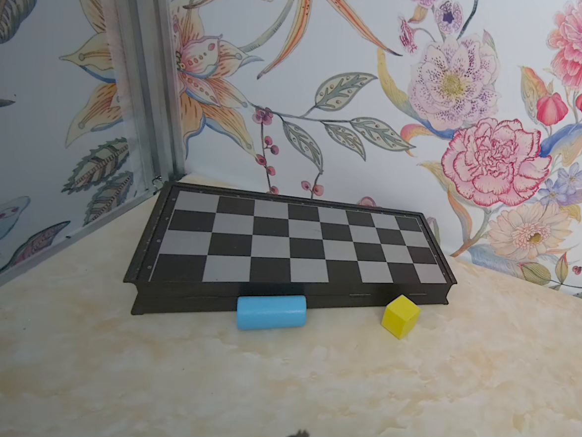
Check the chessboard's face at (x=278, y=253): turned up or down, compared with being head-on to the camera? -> Up.
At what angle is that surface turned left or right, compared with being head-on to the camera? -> Right by 5 degrees.
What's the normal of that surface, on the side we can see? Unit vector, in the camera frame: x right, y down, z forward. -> [0.09, -0.83, -0.55]
